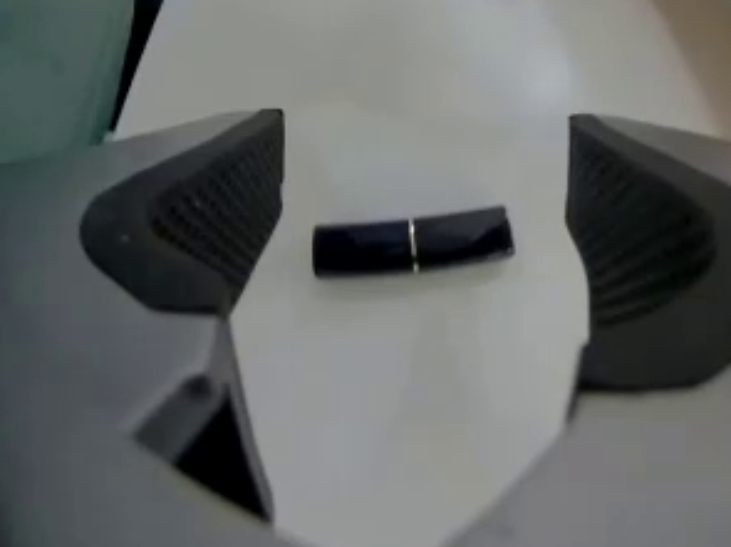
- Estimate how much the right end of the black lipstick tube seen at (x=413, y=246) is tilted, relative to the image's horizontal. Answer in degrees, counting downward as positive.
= -6
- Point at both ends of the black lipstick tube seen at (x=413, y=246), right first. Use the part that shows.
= (x=510, y=230) and (x=313, y=252)
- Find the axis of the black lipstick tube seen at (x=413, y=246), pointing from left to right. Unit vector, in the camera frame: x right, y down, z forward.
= (0.99, -0.06, -0.13)
